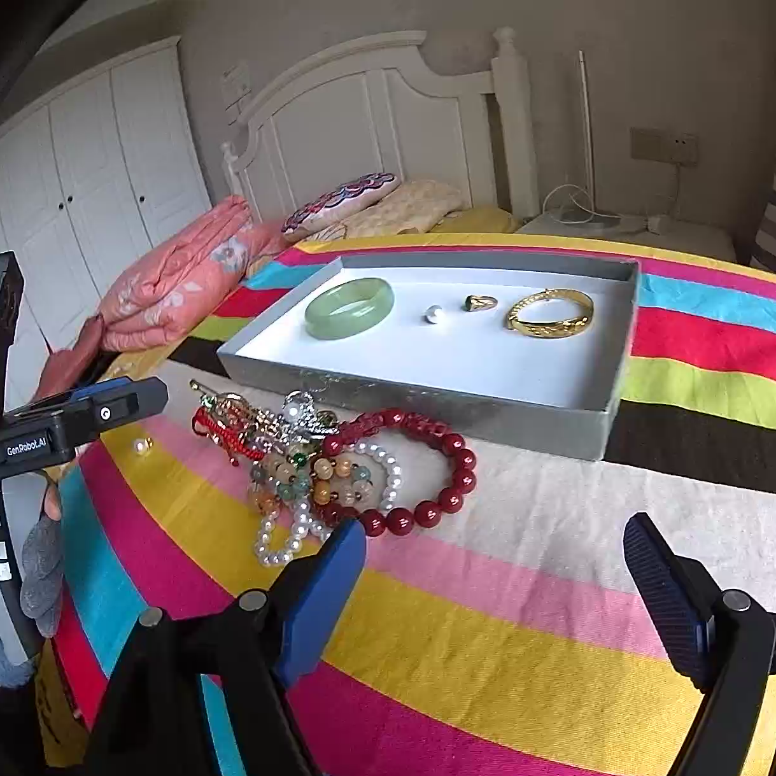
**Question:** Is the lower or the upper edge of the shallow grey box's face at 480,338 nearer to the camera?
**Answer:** lower

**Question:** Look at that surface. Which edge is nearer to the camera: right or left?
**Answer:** right

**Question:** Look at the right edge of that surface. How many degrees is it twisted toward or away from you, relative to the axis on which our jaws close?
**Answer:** toward by 7 degrees

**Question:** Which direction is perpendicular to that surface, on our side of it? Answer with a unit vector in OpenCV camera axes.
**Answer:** x=-0.31, y=-0.74, z=-0.59

